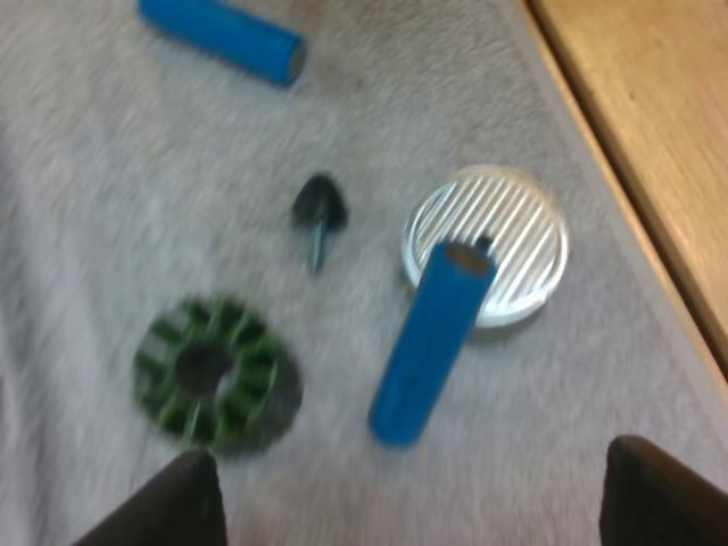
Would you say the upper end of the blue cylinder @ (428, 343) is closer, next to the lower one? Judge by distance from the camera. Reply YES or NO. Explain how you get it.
Ends: upper (465, 243); lower (390, 445)
Axis, lower to upper (right, down, forward): (0.23, -0.81, -0.55)
Result: YES
